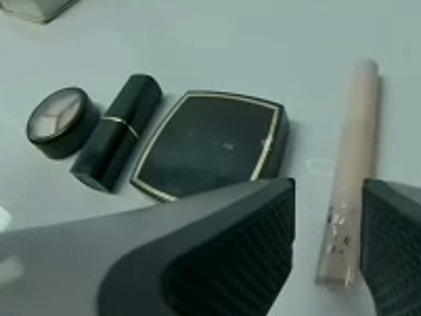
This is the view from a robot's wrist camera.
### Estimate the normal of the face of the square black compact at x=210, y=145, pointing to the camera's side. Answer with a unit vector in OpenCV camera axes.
x=-0.35, y=-0.51, z=-0.78

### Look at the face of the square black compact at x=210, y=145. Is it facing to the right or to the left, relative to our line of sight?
To the left.

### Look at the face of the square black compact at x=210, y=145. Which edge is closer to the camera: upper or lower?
The lower edge.

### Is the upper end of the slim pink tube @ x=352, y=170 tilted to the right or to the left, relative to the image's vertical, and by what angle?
9 degrees to the right.

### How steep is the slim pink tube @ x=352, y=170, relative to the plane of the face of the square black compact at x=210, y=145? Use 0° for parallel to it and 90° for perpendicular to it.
1 degree.

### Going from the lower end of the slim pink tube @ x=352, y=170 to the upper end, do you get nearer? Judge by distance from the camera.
No.

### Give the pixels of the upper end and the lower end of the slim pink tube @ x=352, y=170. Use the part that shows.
x=368, y=61 and x=332, y=287

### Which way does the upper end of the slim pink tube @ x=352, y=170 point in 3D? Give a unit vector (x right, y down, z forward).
x=0.40, y=-0.83, z=0.38

